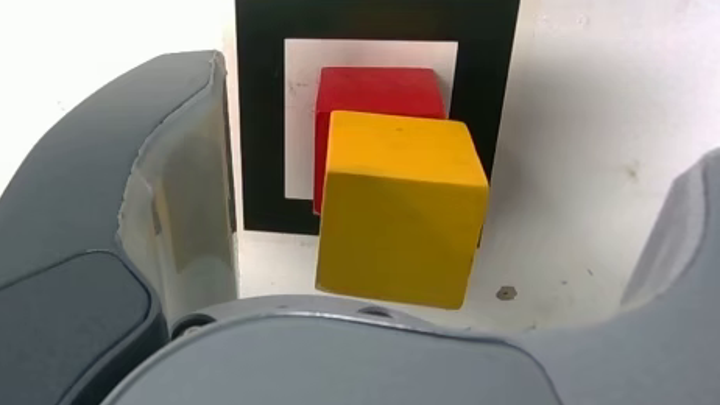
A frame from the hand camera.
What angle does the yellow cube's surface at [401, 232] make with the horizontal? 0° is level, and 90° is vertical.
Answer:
2 deg
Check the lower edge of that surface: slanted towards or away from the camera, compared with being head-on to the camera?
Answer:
away from the camera
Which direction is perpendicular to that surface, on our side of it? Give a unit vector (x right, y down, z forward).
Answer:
[-0.03, 0.54, -0.84]
